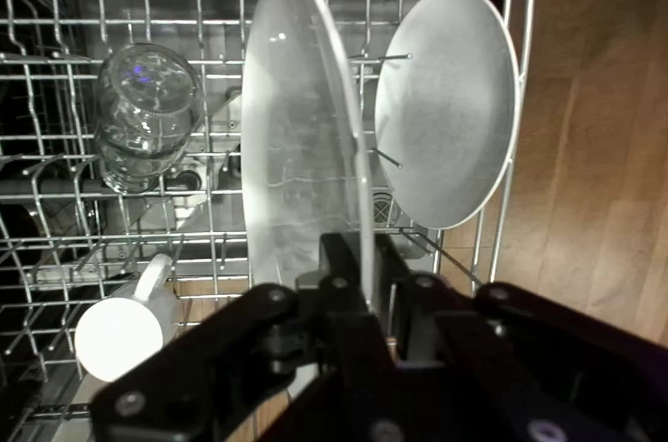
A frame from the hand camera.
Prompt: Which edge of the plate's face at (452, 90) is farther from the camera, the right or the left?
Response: The left edge

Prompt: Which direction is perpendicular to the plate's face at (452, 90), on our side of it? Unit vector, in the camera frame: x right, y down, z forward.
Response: (-0.83, 0.12, -0.55)

